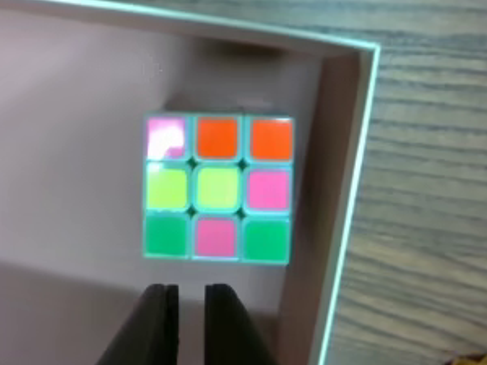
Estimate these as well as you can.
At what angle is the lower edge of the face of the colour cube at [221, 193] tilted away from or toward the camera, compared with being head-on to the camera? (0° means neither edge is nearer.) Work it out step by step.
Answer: Normal (right, down, forward): [0.01, 0.18, -0.98]
Result: away from the camera by 12 deg
